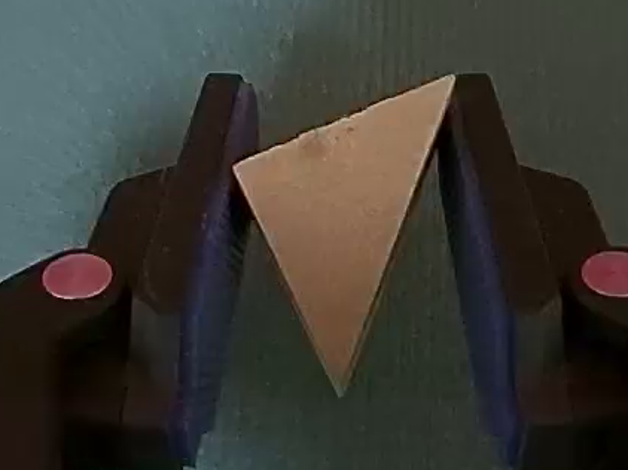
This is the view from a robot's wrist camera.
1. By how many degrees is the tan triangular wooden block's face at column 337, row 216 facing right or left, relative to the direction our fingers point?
1° left
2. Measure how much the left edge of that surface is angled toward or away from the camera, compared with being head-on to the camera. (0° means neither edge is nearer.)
1° away from the camera
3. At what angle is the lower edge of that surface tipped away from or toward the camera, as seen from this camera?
4° toward the camera
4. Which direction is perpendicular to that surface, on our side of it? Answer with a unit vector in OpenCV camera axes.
[-0.05, -0.05, -1.00]
